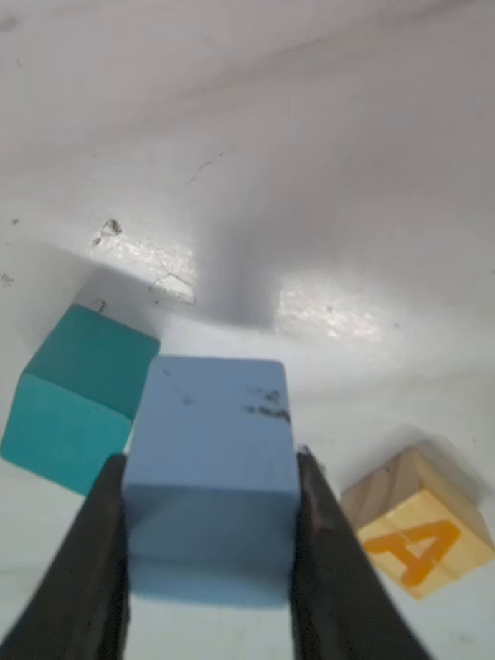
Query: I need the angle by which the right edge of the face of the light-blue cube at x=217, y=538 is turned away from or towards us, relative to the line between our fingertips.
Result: Towards by 4 deg
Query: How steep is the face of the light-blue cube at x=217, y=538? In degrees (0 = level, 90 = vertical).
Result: 13 deg
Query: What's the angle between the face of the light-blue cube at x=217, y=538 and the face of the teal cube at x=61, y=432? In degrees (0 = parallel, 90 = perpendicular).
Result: 11 deg
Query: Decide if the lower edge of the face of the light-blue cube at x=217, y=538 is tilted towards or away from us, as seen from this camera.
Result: Away
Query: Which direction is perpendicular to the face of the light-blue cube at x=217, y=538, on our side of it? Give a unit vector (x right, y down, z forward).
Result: x=0.03, y=0.36, z=-0.93
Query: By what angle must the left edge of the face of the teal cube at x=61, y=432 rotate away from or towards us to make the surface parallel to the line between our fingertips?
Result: Turn it towards us by 9 deg
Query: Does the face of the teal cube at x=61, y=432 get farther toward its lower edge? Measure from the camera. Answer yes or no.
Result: Yes
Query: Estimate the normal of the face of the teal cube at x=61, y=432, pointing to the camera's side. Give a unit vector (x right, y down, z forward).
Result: x=-0.06, y=0.52, z=-0.85
